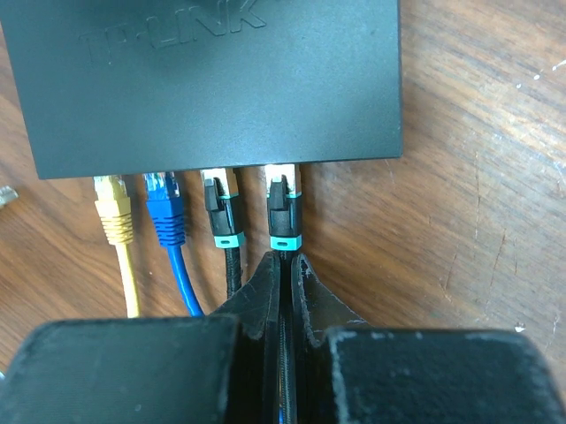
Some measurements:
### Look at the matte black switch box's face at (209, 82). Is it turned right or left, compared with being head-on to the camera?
Left.

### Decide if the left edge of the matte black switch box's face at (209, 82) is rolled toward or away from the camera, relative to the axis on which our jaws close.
Away from the camera.

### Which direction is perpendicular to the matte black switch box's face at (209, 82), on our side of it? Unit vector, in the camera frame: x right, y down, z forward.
(-0.28, 0.28, -0.92)

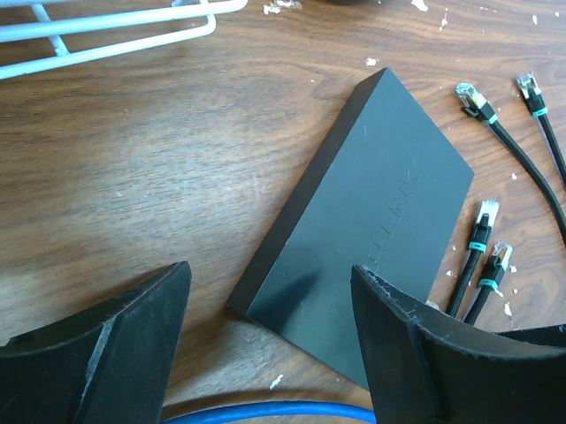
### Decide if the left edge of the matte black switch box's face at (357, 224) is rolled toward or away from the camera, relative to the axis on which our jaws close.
Toward the camera.

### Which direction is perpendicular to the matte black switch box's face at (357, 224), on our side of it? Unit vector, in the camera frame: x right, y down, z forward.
(0.49, -0.07, -0.87)

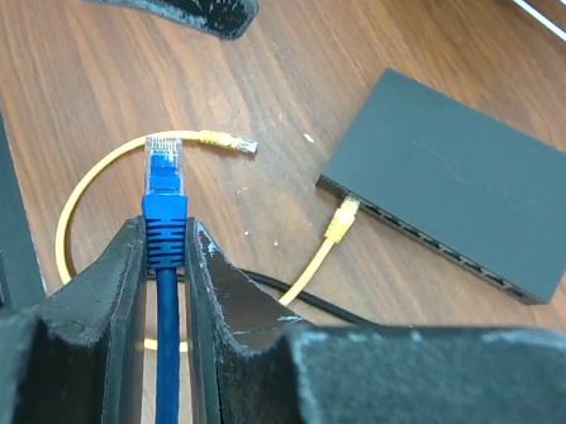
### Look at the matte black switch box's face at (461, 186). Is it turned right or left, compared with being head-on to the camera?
Right.

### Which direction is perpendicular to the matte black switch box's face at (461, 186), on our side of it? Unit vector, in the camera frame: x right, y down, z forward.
(0.09, -0.23, -0.97)

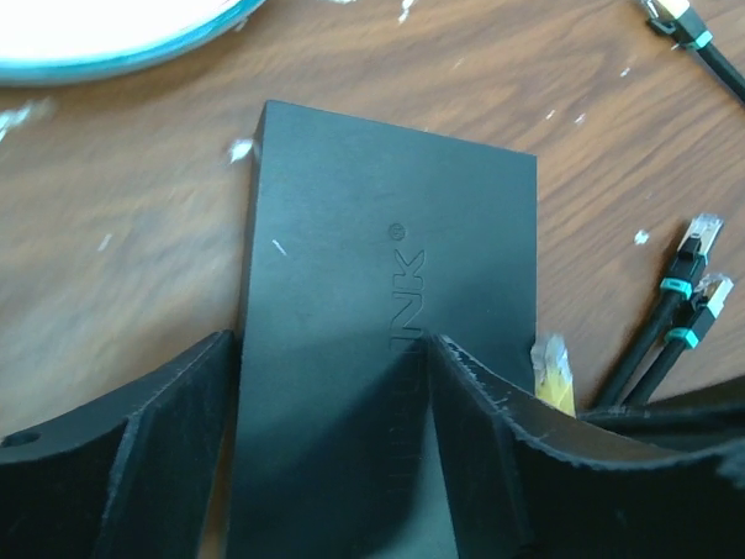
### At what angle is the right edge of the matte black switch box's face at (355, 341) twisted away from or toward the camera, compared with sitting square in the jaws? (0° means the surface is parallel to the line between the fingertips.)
Away from the camera by 18°.

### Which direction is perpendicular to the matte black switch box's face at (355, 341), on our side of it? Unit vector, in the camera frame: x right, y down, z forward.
(0.35, -0.11, -0.93)

